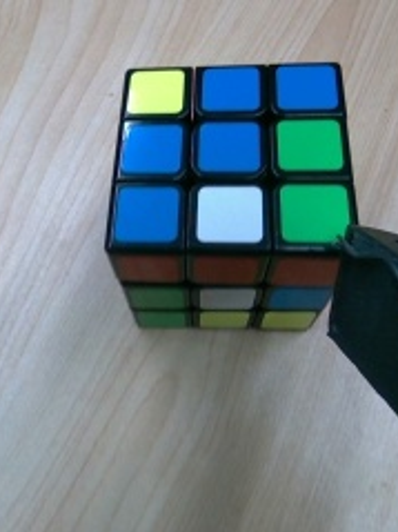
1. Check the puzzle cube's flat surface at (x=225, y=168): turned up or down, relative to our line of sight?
Up.
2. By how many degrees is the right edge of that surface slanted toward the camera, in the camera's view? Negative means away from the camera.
-4
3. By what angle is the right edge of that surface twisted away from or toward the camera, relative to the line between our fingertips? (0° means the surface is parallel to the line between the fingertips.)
7 deg toward.
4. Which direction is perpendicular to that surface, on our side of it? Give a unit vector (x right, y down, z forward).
(0.02, -0.36, -0.93)
